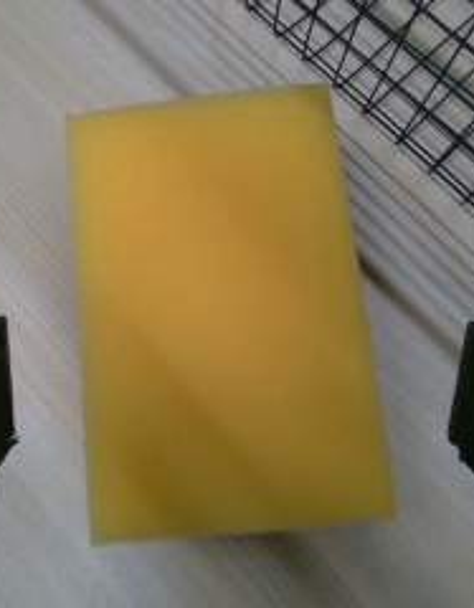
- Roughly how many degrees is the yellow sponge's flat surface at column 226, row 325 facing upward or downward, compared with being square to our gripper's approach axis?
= 29° up.
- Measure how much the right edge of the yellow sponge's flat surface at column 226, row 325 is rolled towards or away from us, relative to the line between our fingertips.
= 5° towards.
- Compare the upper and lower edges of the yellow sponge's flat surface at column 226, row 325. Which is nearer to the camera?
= Lower.
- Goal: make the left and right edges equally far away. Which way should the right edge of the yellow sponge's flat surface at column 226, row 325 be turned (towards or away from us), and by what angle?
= Turn it 1° towards us.
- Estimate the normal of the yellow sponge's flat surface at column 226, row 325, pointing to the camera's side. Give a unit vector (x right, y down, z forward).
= (0.03, -0.19, -0.98)
